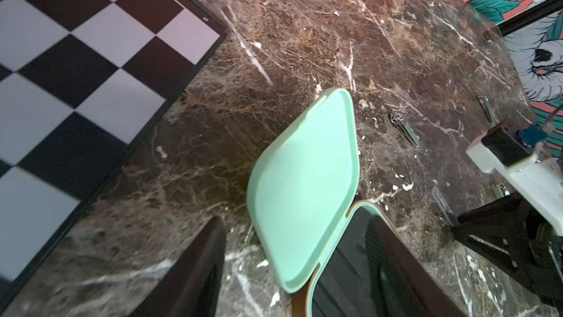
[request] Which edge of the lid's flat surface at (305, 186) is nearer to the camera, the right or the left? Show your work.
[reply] Normal (right, down, forward): x=0.70, y=0.27, z=-0.66
Result: The left edge
